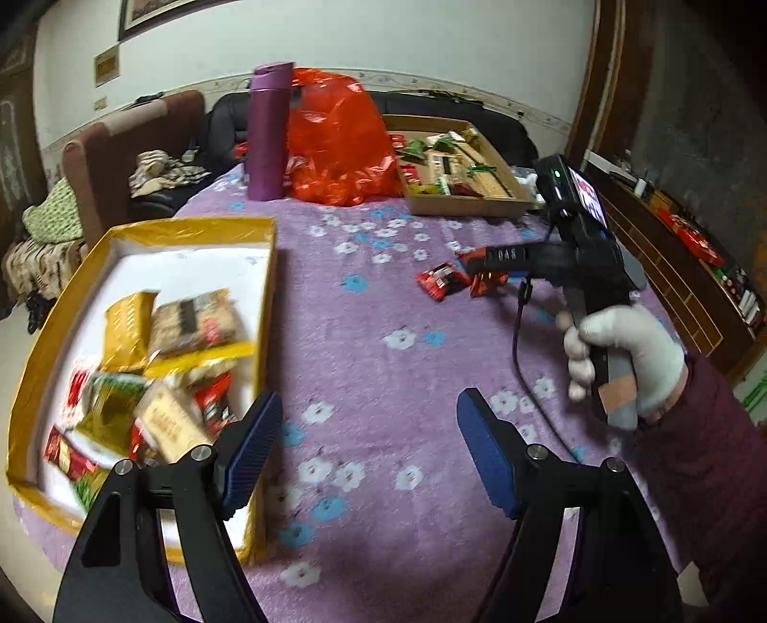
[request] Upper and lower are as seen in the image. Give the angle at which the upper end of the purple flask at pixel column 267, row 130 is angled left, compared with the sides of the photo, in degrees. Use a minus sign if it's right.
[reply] -4
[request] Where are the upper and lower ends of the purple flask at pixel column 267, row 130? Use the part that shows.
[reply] column 274, row 62 and column 265, row 200
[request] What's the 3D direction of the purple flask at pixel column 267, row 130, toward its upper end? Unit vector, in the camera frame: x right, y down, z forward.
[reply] x=0.16, y=-0.78, z=-0.60
